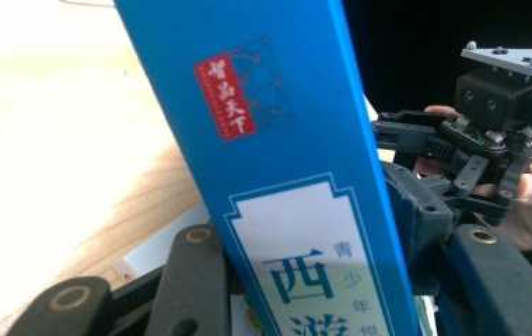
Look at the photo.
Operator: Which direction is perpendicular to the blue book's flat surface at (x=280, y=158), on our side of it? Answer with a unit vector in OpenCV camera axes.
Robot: x=-0.16, y=0.36, z=-0.92
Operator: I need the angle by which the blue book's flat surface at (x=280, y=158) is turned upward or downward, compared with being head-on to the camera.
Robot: 20 degrees downward
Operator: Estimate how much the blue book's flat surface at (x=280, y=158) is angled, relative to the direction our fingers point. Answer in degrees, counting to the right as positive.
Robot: -5
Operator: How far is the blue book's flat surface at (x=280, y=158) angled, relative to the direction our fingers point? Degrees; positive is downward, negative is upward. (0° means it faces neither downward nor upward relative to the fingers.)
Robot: 3
